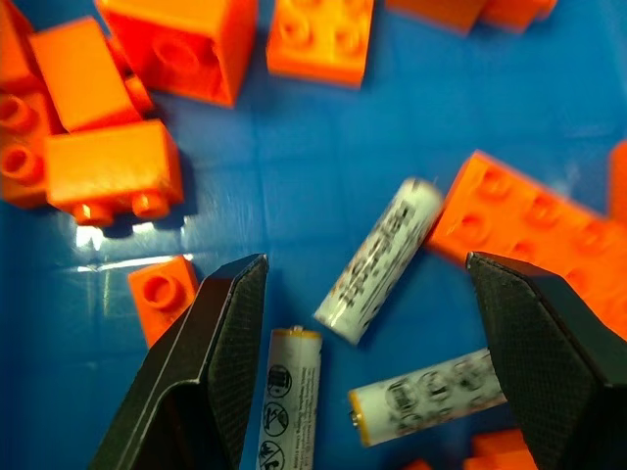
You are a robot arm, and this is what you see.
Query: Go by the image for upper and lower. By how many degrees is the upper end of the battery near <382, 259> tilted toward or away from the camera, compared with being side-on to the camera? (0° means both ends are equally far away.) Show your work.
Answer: Ends: upper <431, 184>; lower <334, 332>
Axis, lower to upper (right, down, forward): [0.57, -0.81, 0.16]
Result: Away by 13°.
